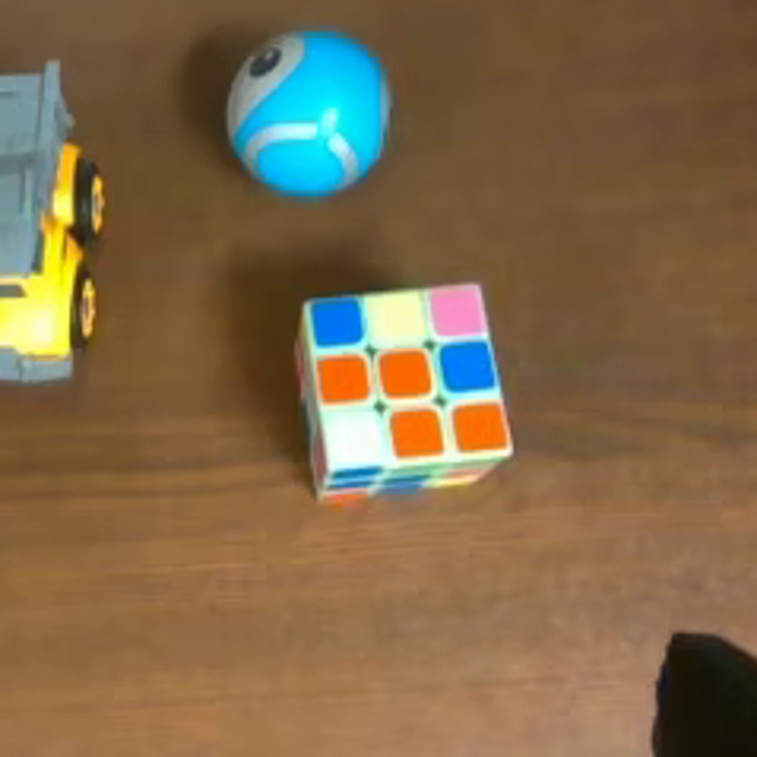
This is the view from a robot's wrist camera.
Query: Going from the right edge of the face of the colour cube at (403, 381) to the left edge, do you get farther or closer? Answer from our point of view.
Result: Closer
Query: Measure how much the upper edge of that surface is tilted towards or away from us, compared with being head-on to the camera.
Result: 15° away from us
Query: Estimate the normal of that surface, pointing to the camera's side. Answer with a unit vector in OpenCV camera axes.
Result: x=0.12, y=-0.26, z=-0.96
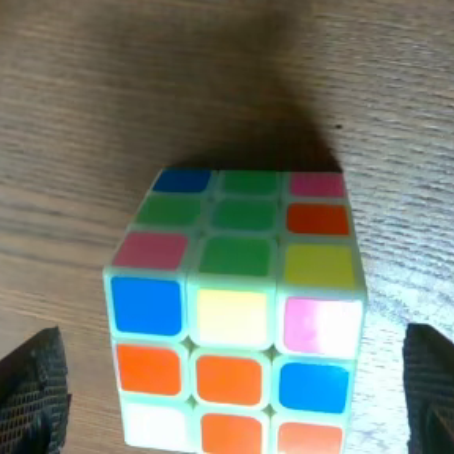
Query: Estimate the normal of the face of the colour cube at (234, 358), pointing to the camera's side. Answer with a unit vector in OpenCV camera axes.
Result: x=-0.17, y=0.46, z=-0.87
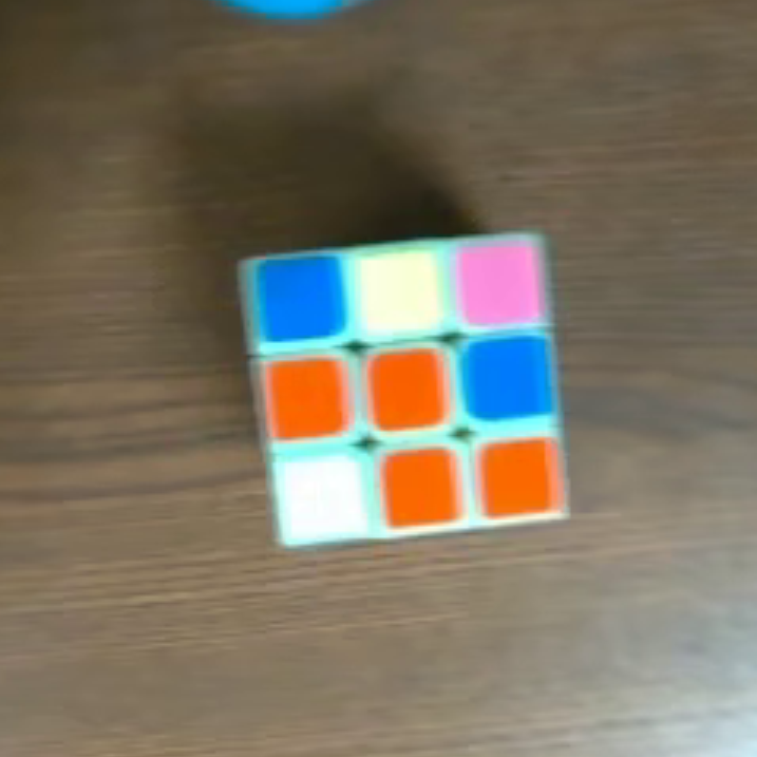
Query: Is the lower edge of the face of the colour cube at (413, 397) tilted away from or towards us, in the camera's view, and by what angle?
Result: 4° away from us
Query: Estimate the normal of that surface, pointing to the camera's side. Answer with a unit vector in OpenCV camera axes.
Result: x=-0.02, y=0.05, z=-1.00
